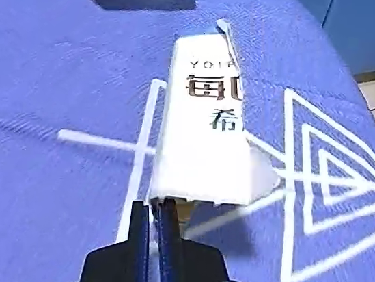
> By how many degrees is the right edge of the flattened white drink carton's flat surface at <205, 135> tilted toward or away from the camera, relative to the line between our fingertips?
toward the camera by 7°
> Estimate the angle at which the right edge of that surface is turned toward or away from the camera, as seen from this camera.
toward the camera by 2°
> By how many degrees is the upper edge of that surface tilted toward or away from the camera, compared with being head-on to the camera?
away from the camera by 39°
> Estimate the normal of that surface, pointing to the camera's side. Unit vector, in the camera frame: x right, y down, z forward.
x=-0.05, y=-0.61, z=-0.79
